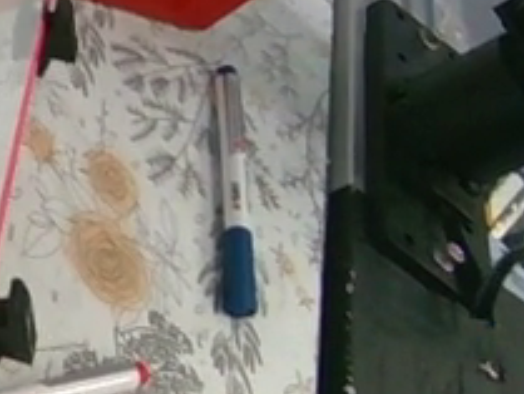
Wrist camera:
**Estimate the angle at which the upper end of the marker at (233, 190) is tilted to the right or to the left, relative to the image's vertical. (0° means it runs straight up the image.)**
3° left

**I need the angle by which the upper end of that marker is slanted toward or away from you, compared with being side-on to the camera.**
41° away

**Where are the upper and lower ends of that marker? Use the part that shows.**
(227, 66) and (239, 317)

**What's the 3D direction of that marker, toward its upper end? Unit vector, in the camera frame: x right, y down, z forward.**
(-0.03, -0.77, 0.64)

